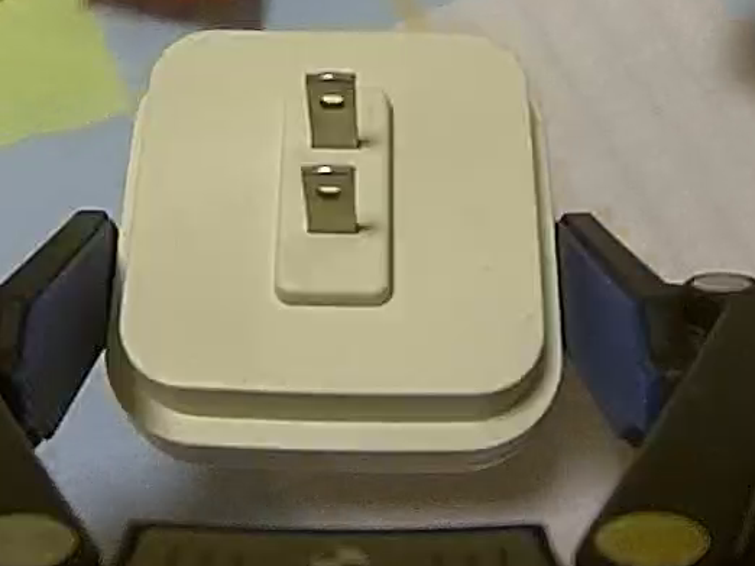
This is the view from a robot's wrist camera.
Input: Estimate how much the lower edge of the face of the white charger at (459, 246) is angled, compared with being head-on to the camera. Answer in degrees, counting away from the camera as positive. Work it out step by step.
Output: Normal (right, down, forward): x=0.01, y=-0.38, z=-0.93
Result: -24
